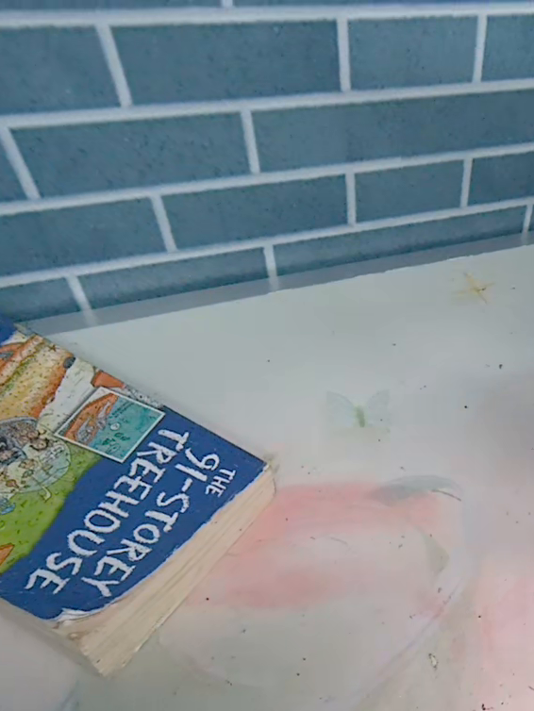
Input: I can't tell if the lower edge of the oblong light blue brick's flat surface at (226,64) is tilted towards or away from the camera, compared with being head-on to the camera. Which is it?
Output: away
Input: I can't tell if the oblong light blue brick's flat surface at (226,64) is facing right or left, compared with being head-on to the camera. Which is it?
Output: right
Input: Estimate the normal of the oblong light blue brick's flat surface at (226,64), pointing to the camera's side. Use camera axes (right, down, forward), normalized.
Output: (0.25, 0.65, -0.72)
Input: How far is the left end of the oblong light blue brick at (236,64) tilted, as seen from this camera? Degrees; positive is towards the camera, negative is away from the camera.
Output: 10
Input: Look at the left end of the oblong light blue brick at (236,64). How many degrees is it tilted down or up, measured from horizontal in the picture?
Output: down by 3°
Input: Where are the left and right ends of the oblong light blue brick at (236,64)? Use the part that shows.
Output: (123,69) and (340,59)
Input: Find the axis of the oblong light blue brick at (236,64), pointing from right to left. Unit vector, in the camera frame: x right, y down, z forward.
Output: (-0.96, 0.25, -0.11)
